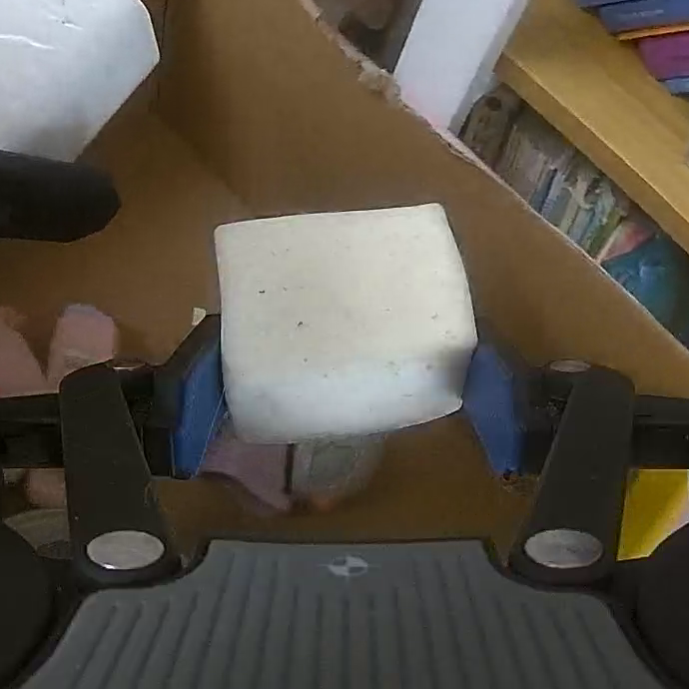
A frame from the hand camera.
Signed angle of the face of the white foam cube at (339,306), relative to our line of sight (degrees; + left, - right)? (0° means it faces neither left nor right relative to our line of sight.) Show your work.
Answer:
Normal (right, down, forward): x=0.00, y=-0.46, z=-0.89
Result: 0
